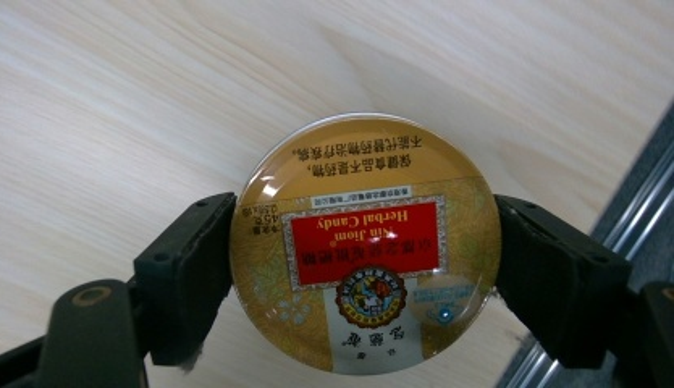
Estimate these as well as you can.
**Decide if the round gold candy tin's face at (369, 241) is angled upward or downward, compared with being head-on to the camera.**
Down

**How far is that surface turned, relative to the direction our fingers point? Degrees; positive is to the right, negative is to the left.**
2

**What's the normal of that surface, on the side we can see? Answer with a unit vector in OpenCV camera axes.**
x=0.06, y=0.18, z=-0.98

